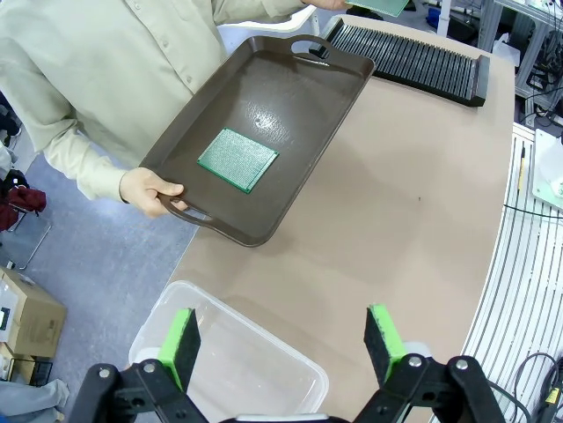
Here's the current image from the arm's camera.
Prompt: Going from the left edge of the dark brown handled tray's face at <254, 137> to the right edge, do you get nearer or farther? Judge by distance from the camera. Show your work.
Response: Normal (right, down, forward): x=-0.26, y=-0.38, z=-0.89
Result: Nearer

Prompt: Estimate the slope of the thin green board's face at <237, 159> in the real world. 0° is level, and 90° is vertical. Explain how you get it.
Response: Normal (right, down, forward): x=-0.25, y=-0.40, z=-0.88
Up: x=-0.19, y=-0.37, z=-0.91
Result: 4 degrees

